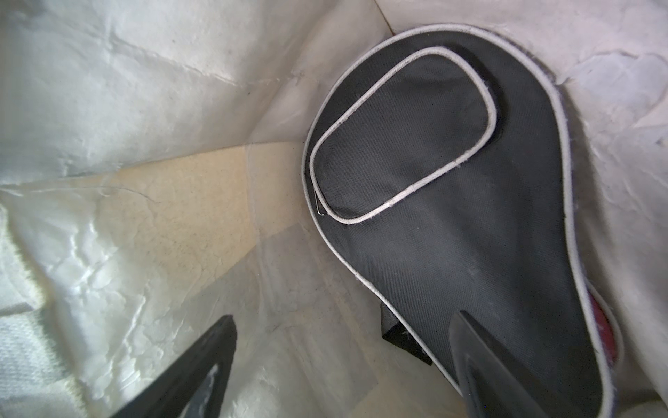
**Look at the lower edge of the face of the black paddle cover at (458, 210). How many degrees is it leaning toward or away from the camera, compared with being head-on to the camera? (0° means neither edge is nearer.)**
6 degrees away

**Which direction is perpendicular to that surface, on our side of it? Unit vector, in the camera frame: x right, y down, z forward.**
[-0.51, 0.09, -0.86]

